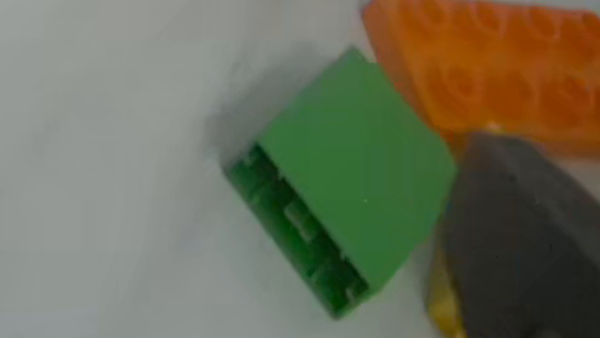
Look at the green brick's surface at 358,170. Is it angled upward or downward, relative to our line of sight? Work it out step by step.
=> Normal (right, down, forward): x=0.52, y=-0.42, z=-0.75
Result: up
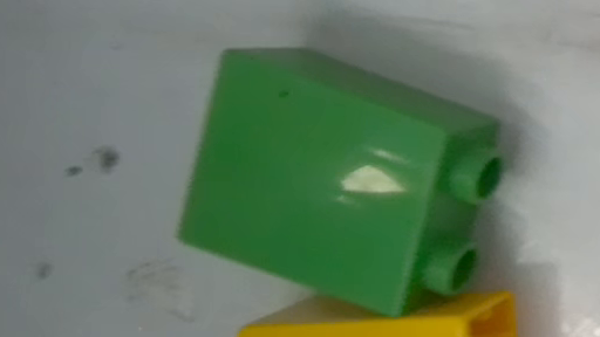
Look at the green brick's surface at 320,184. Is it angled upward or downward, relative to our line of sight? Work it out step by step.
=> Normal (right, down, forward): x=-0.63, y=0.13, z=-0.77
Result: down
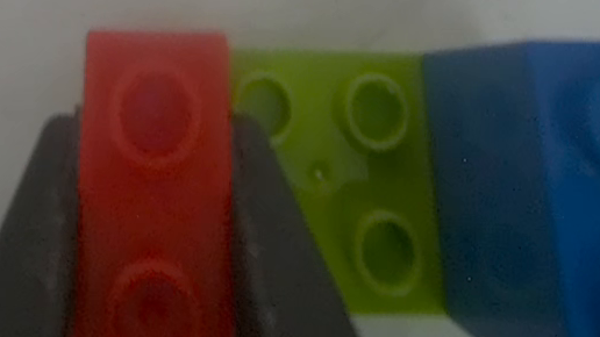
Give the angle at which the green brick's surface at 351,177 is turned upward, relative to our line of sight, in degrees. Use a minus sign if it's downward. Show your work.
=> Normal (right, down, forward): x=0.13, y=0.11, z=-0.99
Result: -6
